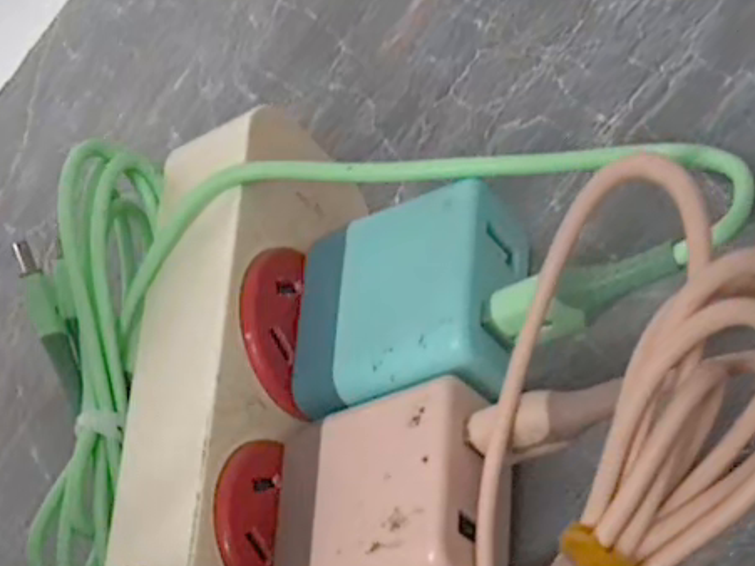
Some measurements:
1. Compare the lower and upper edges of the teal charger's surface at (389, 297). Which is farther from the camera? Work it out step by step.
Normal (right, down, forward): [-0.48, -0.44, -0.76]
Result: upper
